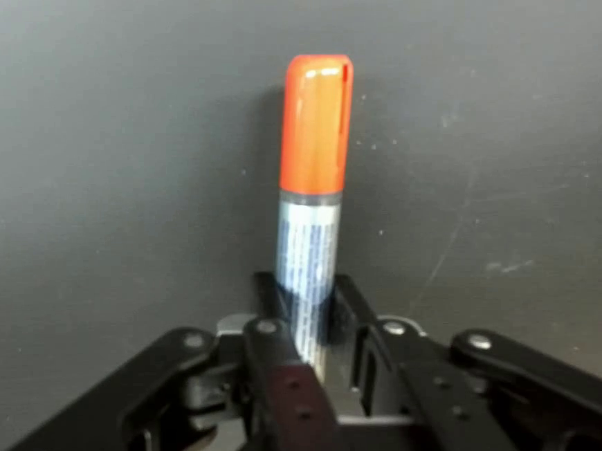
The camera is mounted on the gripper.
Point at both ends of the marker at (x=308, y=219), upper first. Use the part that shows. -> (x=315, y=55) and (x=302, y=376)
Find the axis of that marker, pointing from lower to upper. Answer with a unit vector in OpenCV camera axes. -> (0.03, -0.96, -0.27)
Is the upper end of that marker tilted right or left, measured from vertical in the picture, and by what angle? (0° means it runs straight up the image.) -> 2 degrees right.
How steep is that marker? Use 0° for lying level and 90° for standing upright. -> 4 degrees.
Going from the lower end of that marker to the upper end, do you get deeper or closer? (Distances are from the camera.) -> Closer.
